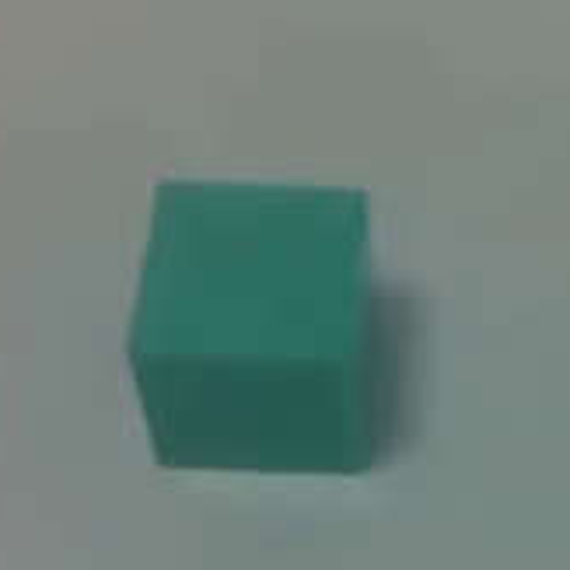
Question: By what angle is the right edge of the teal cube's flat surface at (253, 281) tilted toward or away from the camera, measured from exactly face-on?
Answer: 6 degrees toward

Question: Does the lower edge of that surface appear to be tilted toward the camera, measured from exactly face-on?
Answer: yes

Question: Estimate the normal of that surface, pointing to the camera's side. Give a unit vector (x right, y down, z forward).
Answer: [-0.07, -0.58, -0.81]

